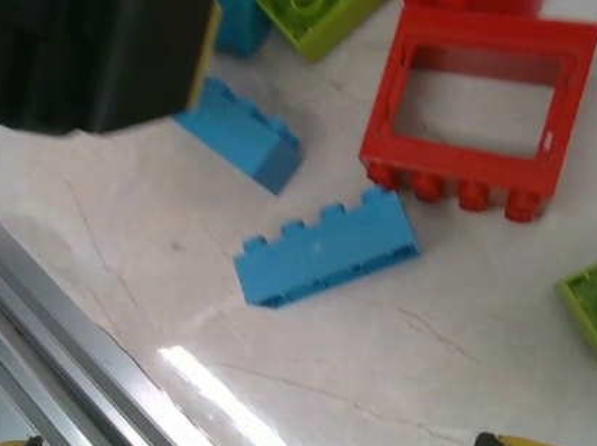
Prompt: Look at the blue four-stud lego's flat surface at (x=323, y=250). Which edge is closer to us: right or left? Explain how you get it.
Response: Normal (right, down, forward): [-0.29, -0.19, -0.94]
Result: the right edge

